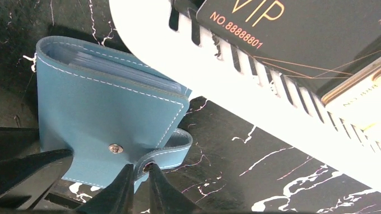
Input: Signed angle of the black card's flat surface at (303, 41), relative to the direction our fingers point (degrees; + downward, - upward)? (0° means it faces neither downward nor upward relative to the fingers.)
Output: 2
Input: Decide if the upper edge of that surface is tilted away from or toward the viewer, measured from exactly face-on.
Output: toward
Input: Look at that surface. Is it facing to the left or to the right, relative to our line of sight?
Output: right
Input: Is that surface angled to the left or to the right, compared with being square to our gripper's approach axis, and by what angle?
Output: right by 2°
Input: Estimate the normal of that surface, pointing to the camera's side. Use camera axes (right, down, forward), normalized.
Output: (0.17, 0.71, -0.68)
